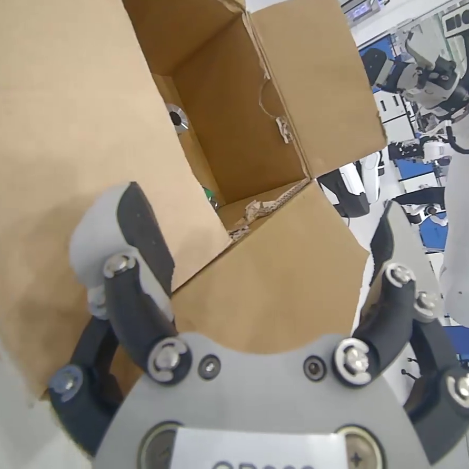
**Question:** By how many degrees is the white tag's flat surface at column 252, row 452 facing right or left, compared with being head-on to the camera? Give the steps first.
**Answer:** Normal (right, down, forward): [-0.17, -0.70, -0.70]
Result: left by 7°

